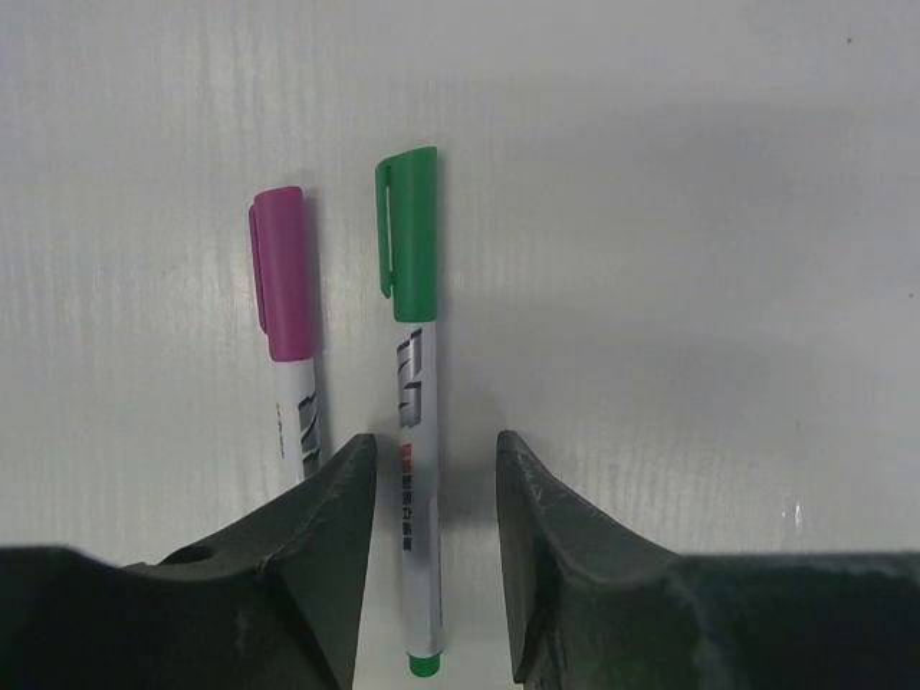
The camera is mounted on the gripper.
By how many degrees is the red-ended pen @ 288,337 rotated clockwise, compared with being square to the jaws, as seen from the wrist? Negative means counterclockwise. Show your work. Ends: upper 272,187; lower 304,483
Axis, lower to upper (right, down, forward): x=-0.05, y=-0.98, z=-0.19
Fingers: x=0.00, y=-0.73, z=0.68
Result: -3
